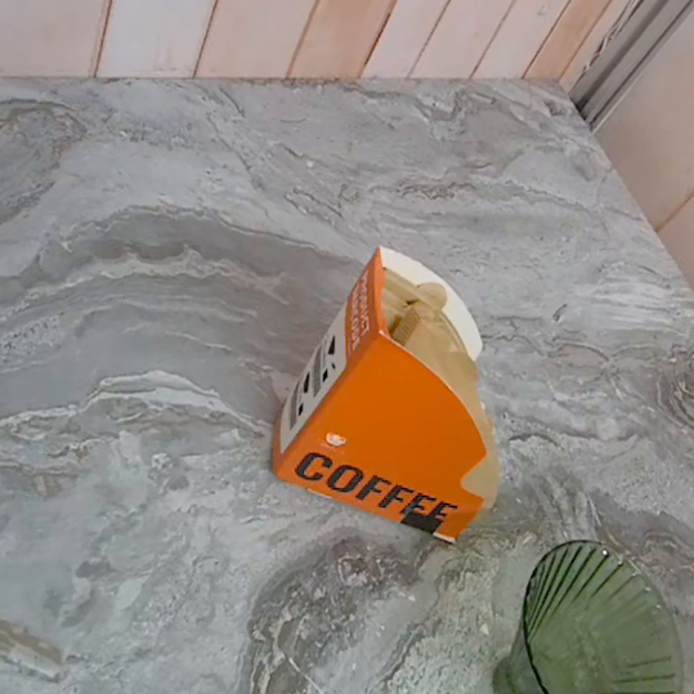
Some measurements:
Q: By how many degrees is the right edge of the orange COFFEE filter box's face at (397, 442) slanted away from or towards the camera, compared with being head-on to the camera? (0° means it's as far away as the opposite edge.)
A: Towards by 7 deg
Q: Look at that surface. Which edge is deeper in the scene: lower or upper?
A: Lower
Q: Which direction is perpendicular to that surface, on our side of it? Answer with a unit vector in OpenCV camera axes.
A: (-0.12, 0.72, -0.68)
